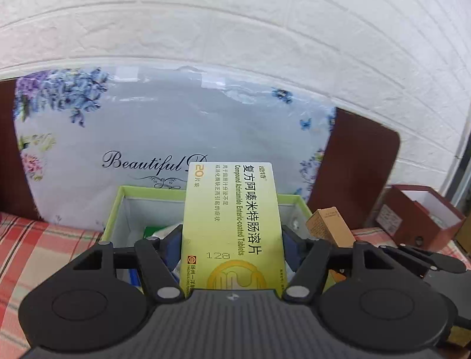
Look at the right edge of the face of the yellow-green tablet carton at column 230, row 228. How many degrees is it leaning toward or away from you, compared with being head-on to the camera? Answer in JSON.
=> {"direction": "away", "degrees": 1}
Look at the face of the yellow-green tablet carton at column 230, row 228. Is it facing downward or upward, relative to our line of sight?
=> Up
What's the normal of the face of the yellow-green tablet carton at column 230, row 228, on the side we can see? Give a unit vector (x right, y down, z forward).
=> x=0.04, y=-0.54, z=-0.84
